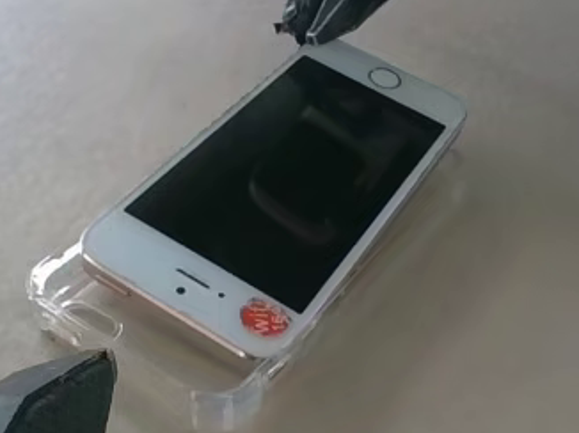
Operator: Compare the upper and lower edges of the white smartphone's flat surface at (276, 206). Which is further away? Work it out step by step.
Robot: Normal (right, down, forward): x=0.16, y=-0.67, z=-0.72
Result: the upper edge
